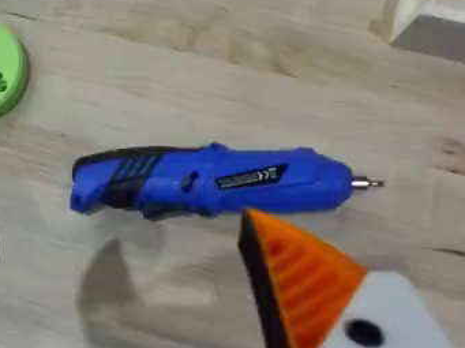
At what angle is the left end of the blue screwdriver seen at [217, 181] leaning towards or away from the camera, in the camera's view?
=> 4° towards
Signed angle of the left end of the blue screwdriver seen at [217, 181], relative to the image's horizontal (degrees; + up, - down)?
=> 0
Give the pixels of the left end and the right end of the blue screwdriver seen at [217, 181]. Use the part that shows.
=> [71, 181] and [382, 180]
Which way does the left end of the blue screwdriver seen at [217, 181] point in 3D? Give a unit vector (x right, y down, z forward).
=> x=-1.00, y=0.00, z=-0.09
